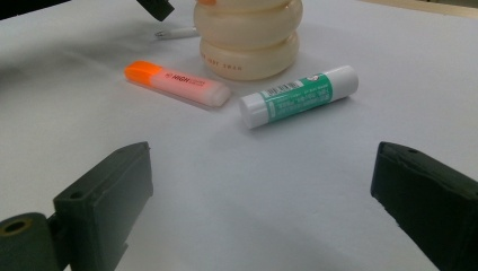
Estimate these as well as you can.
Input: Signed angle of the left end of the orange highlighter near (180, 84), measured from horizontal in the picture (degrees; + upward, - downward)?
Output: 18
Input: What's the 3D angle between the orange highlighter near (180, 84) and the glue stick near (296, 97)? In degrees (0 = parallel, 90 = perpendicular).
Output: 52 degrees
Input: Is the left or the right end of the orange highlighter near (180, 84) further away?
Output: left
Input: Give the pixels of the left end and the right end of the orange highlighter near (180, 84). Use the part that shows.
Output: (125, 66) and (229, 100)
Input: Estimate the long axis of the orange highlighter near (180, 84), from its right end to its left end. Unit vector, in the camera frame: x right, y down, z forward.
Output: x=-0.85, y=-0.33, z=0.41
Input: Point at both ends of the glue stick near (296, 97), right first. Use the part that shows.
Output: (357, 78) and (241, 115)
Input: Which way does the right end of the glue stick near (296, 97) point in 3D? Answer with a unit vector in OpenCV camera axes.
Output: x=0.93, y=-0.31, z=0.19
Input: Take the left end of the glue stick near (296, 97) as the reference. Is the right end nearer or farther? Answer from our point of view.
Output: farther
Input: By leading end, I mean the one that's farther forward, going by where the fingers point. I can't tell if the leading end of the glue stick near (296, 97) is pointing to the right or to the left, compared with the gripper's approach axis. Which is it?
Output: right
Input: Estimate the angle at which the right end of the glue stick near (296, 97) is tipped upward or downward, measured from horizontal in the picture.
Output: 17 degrees up
